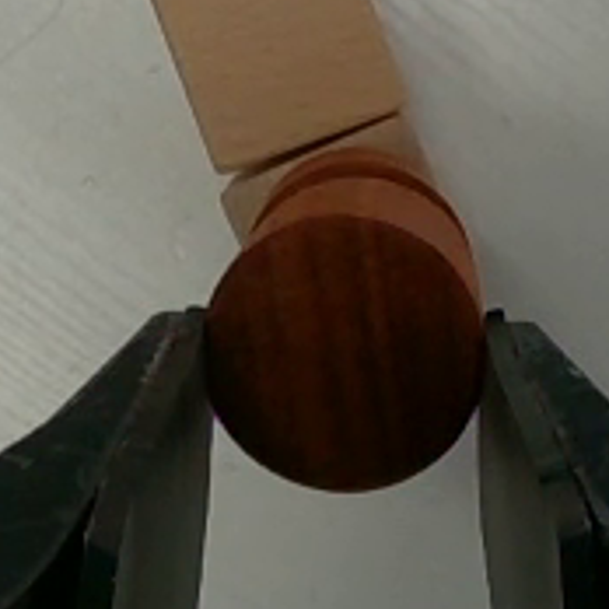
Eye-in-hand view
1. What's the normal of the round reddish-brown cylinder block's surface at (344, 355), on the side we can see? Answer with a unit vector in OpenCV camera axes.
(-0.06, 0.20, -0.98)
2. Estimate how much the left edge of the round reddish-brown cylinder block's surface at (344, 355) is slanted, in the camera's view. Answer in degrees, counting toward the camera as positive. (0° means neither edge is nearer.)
-2
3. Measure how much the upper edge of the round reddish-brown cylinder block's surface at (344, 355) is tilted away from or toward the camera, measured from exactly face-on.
toward by 14°
